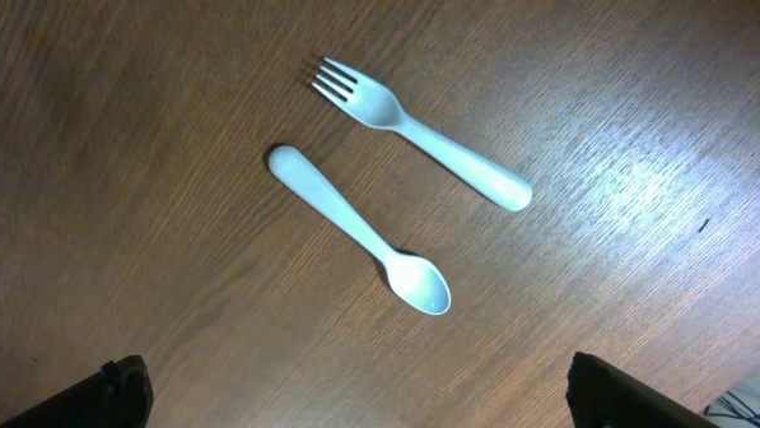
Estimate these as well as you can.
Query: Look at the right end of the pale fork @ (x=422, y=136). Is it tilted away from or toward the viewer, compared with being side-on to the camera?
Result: Away from the viewer.
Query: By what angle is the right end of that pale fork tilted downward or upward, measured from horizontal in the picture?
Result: Downward by 33°.
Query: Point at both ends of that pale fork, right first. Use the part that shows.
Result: (x=528, y=203) and (x=318, y=69)
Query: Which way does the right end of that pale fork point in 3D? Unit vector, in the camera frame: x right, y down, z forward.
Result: x=0.84, y=0.49, z=0.24
